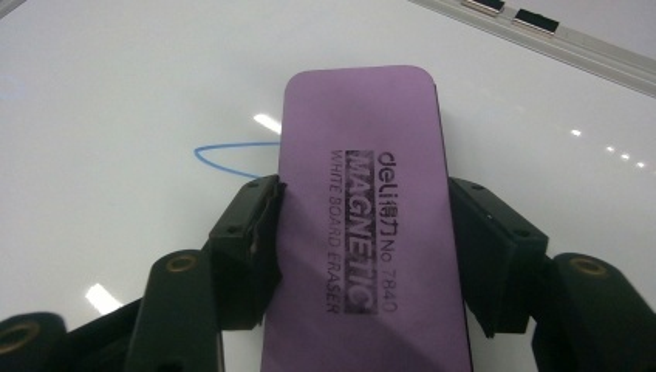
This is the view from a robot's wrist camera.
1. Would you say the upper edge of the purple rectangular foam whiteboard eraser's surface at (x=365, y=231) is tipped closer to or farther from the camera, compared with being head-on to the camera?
Farther from the camera.
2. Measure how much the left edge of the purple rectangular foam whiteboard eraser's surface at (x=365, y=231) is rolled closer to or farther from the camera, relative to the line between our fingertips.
8° farther from the camera.
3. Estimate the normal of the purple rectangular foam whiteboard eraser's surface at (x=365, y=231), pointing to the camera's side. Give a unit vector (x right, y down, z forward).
(-0.12, -0.32, -0.94)
